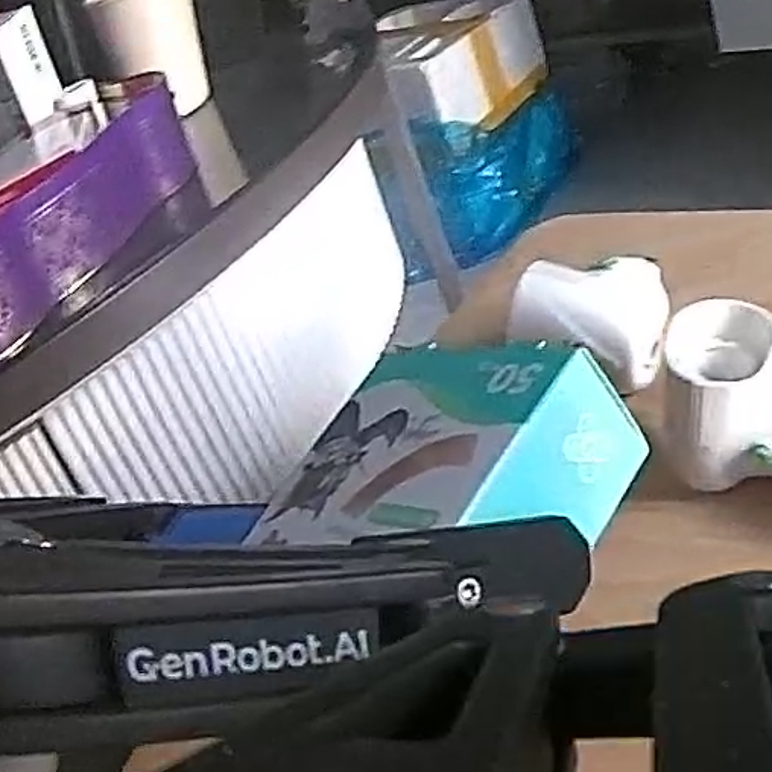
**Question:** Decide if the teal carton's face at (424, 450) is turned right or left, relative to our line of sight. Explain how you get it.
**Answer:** Normal (right, down, forward): (-0.56, -0.70, -0.44)
Result: left

